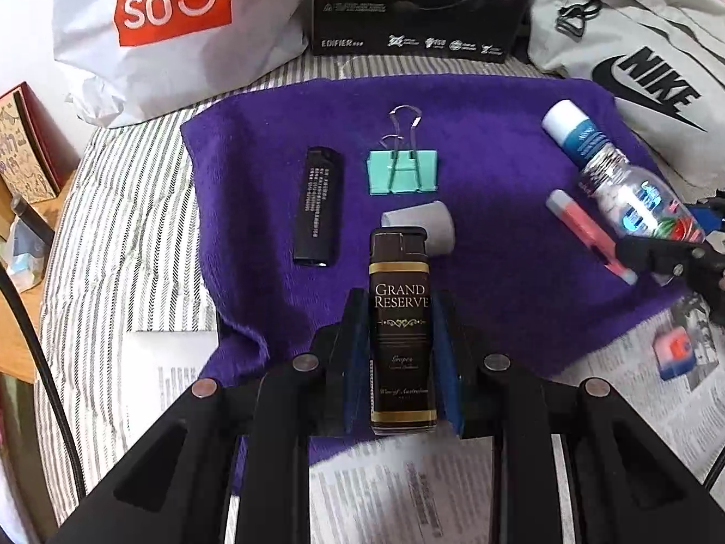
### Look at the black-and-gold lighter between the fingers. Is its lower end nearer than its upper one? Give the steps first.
Ends: lower (x=402, y=434); upper (x=398, y=223)
Axis, upper to lower (right, down, forward): x=-0.03, y=0.95, z=-0.32
Result: Yes.

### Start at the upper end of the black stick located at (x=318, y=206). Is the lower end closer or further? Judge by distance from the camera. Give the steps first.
Ends: lower (x=312, y=266); upper (x=327, y=147)
Axis, upper to lower (right, down, forward): x=-0.02, y=0.92, z=-0.39
Result: Closer.

